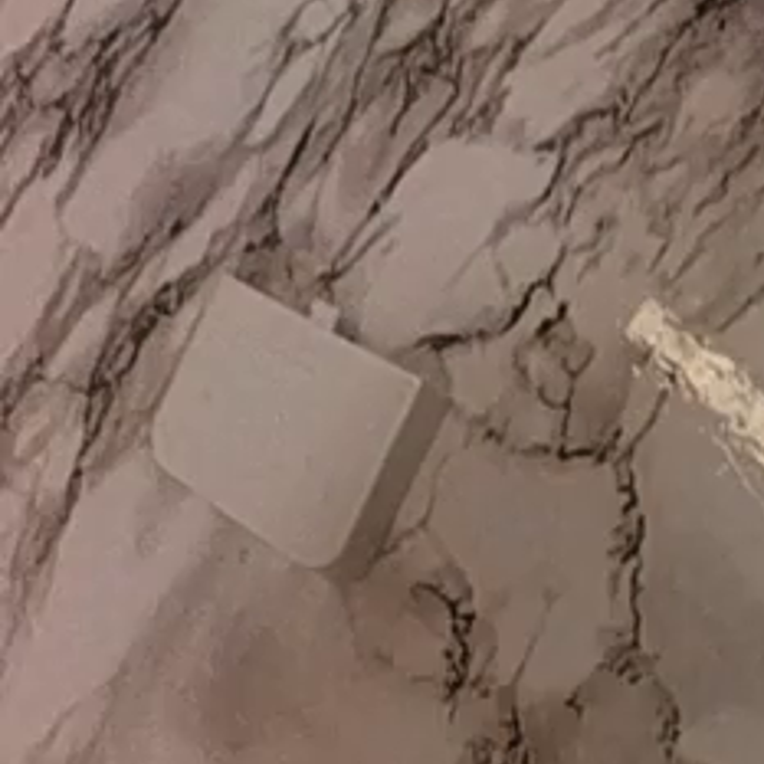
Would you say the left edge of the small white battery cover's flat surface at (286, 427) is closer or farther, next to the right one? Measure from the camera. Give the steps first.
Normal (right, down, forward): (-0.54, -0.27, -0.80)
Result: farther
